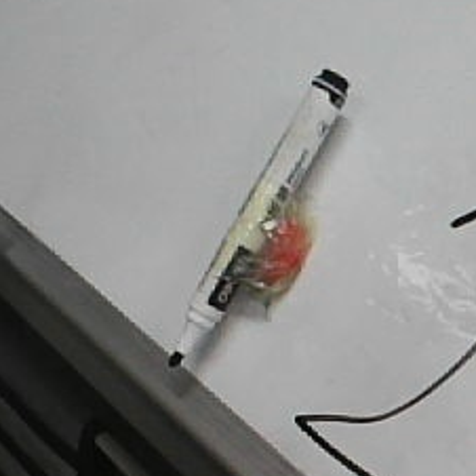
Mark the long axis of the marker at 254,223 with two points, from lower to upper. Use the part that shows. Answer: 172,366 and 339,75
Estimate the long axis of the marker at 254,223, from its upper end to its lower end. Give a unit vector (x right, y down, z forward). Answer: [-0.50, 0.86, 0.00]
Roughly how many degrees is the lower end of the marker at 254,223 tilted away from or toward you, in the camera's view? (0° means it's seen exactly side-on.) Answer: toward by 1°
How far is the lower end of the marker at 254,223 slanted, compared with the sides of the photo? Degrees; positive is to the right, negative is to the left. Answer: -30
